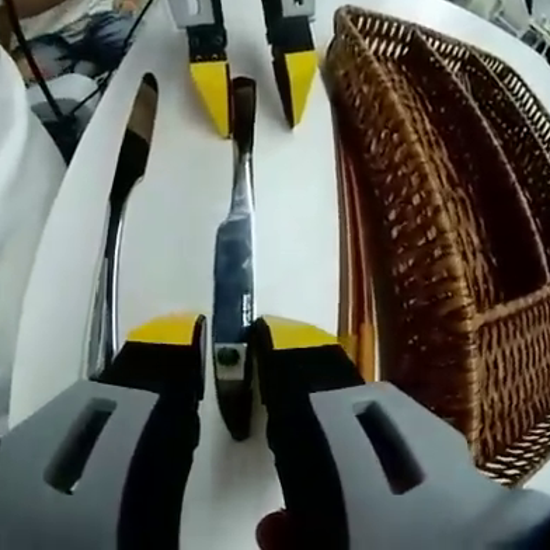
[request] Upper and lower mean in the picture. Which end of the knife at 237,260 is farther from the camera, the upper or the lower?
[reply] the upper end
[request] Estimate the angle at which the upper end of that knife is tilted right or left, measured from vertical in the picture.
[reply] right by 3 deg
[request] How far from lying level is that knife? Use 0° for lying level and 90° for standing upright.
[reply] 1 deg
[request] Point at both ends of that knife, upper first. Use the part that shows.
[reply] 245,77 and 225,439
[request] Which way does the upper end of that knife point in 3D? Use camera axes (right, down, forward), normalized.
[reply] [-0.01, -0.94, 0.33]
